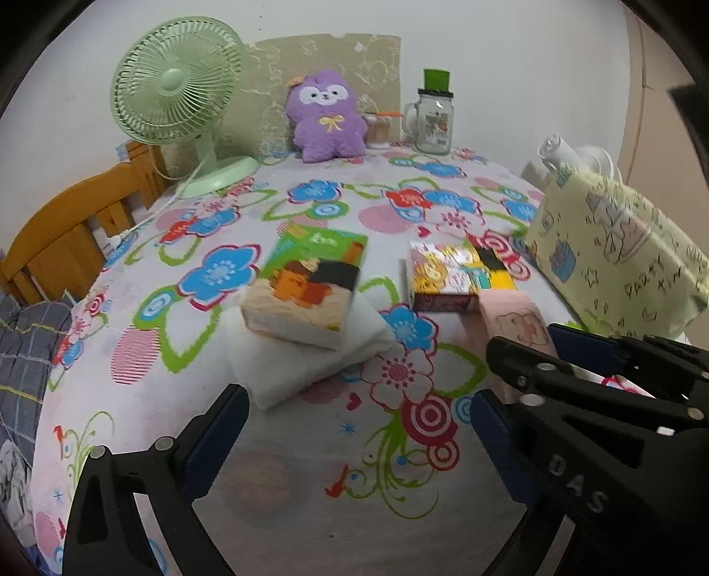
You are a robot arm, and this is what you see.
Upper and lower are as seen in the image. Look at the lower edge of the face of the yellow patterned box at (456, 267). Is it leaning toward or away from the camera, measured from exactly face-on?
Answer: toward the camera
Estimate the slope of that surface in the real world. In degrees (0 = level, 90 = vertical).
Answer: 1°
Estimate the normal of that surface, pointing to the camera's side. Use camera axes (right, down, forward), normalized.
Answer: x=-0.02, y=-0.73, z=-0.68
